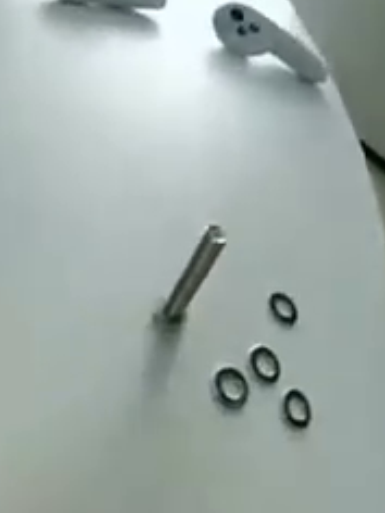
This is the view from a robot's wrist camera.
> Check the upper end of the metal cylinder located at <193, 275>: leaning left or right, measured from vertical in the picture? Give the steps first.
Ends: upper <220, 228>; lower <165, 320>
Result: right
